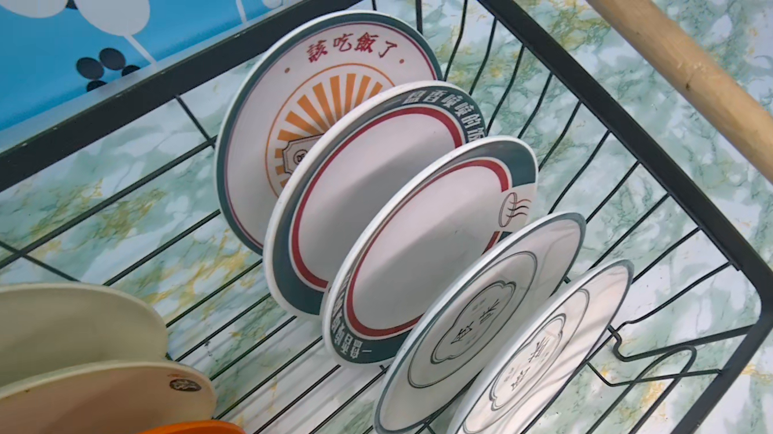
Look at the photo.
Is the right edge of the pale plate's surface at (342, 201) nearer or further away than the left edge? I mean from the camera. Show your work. Normal (right, down, forward): x=0.65, y=0.52, z=-0.55
Result: Further away
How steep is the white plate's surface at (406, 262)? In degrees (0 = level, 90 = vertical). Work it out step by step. Normal (right, down, forward): x=0.65, y=0.48, z=-0.58
Up: x=-0.07, y=-0.51, z=-0.86
Result: 78 degrees
